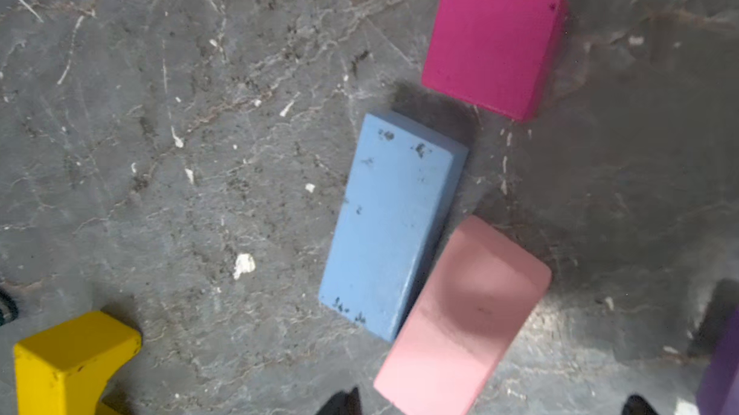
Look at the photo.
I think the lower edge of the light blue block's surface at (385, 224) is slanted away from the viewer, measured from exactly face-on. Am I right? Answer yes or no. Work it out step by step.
Normal (right, down, forward): (-0.54, 0.23, -0.81)
Result: yes
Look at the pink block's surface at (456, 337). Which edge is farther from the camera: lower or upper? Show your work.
Normal (right, down, forward): (-0.53, 0.23, -0.82)
Result: the lower edge
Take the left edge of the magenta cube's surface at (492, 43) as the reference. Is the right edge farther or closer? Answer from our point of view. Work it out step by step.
Normal (right, down, forward): (-0.54, 0.21, -0.81)
Result: closer
